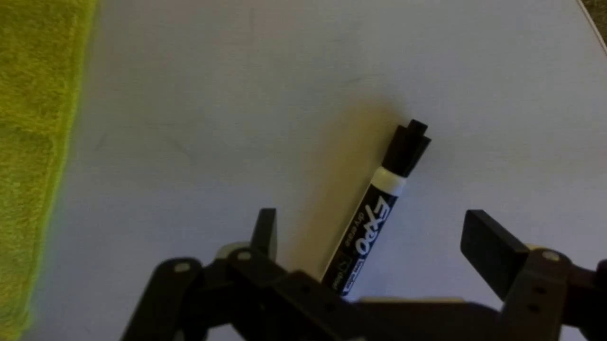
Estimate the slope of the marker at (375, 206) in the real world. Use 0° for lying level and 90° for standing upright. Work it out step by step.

Ends: lower (332, 290); upper (420, 122)
Axis, upper to lower (right, down, forward): [-0.39, 0.88, 0.26]
Up: [0.00, 0.28, -0.96]
Result: 0°

